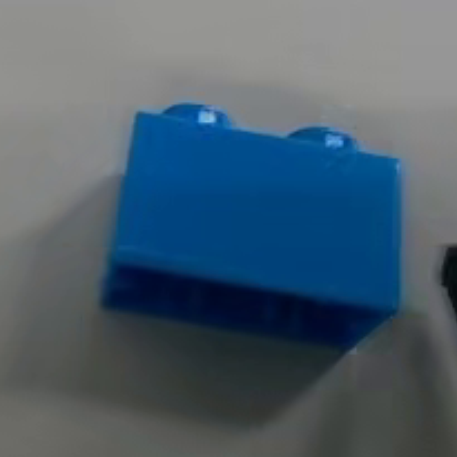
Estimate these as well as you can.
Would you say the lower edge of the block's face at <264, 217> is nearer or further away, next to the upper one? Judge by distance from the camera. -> Nearer
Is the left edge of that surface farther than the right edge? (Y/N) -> N
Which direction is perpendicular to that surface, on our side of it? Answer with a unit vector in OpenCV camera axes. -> x=0.17, y=-0.40, z=-0.90
